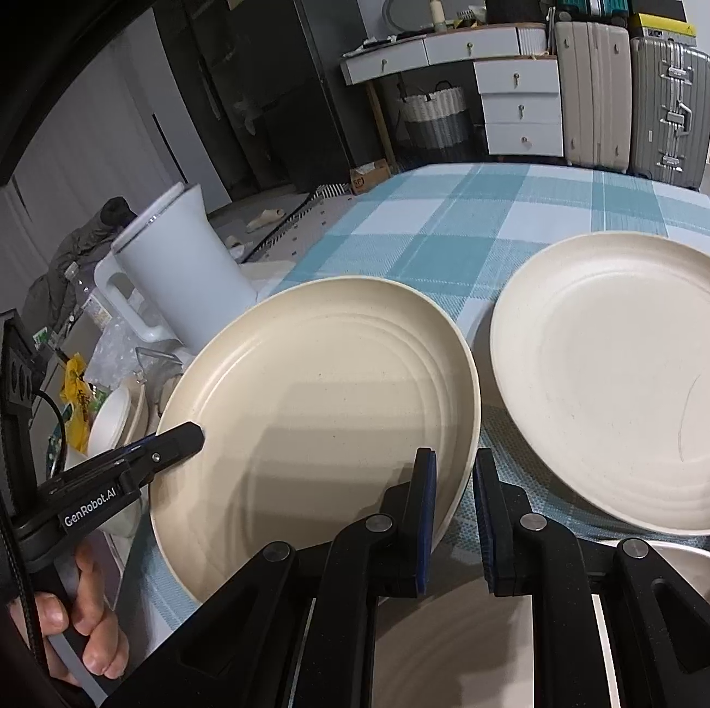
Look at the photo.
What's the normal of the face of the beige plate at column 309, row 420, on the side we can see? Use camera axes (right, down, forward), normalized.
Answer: x=-0.37, y=-0.63, z=-0.68
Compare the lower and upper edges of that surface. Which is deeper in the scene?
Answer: upper
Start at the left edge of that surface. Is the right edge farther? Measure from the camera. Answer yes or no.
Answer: no
